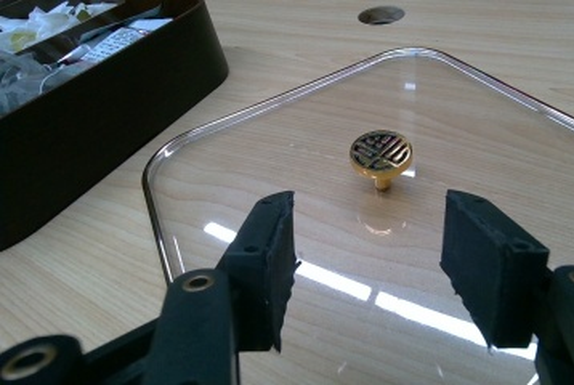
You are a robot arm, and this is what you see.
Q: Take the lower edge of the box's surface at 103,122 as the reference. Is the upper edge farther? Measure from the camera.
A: no
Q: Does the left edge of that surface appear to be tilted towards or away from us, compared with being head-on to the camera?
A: towards us
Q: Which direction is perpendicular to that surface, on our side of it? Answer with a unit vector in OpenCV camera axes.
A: [0.81, 0.29, -0.51]
